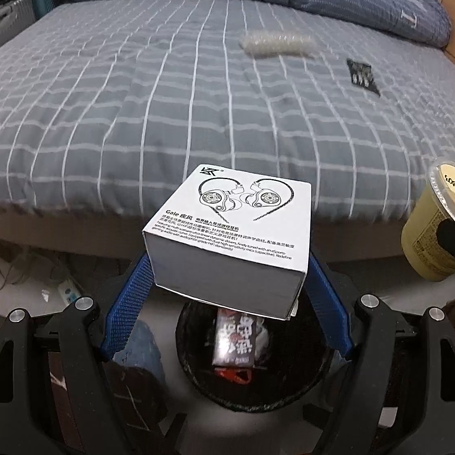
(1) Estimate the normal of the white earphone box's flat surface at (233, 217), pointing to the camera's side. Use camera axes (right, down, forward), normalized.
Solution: [0.05, -0.74, -0.67]
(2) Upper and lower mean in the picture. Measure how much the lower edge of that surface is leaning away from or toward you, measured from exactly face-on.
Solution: toward me by 50°
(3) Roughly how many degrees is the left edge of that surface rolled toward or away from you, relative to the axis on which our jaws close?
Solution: toward me by 2°
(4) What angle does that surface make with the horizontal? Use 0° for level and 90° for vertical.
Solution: 20°
